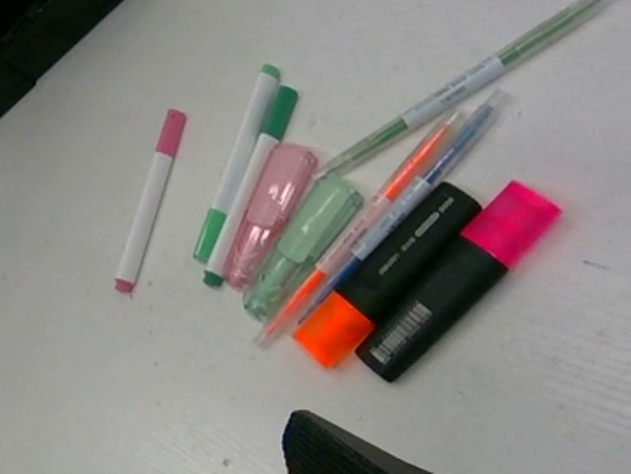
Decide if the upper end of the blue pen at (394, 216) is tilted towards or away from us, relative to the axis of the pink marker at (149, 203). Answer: towards
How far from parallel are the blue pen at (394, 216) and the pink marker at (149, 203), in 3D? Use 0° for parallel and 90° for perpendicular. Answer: 28 degrees
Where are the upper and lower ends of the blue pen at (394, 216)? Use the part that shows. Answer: (507, 95) and (297, 320)
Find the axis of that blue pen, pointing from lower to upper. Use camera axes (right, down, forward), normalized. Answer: [0.66, -0.75, 0.04]
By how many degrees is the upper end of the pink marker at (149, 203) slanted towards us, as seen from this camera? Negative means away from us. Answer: -14
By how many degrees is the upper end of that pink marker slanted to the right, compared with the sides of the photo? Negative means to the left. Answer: 17
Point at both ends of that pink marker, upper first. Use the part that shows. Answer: (178, 110) and (121, 292)
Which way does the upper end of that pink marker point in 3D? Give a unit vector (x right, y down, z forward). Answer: [0.25, -0.93, 0.25]
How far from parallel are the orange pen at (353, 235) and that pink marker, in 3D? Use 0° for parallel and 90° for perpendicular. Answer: 27 degrees
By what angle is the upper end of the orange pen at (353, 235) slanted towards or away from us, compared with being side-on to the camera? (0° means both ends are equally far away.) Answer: 3 degrees away
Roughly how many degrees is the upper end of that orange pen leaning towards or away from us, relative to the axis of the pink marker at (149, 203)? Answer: 12 degrees towards
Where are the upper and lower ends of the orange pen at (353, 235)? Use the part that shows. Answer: (459, 111) and (260, 345)
